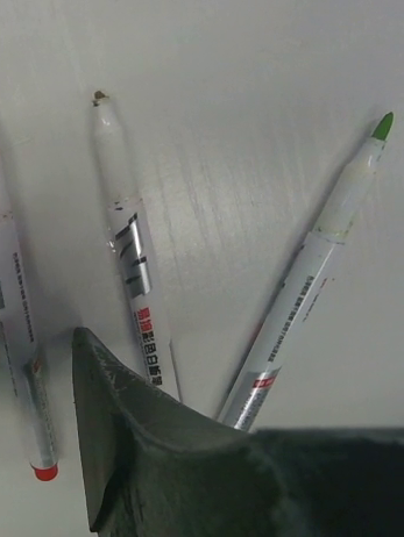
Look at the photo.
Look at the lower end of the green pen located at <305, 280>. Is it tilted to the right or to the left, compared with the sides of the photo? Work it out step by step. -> Ends: lower <231, 427>; upper <389, 112>
Result: Left.
